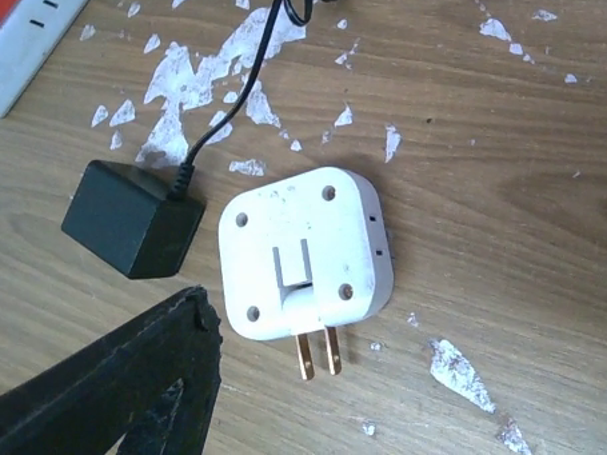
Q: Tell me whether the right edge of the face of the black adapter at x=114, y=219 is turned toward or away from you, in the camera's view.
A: toward
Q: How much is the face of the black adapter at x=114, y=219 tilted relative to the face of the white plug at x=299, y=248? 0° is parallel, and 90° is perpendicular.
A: 1°
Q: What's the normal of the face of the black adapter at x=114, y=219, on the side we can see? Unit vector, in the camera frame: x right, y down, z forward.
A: x=-0.54, y=-0.05, z=-0.84
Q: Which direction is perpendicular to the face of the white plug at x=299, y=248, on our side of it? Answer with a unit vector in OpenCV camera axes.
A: x=-0.55, y=-0.04, z=-0.84
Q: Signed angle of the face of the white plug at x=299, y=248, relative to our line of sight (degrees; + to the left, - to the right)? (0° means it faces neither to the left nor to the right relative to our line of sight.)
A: 33
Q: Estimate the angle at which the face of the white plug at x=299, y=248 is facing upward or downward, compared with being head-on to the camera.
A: up by 1°
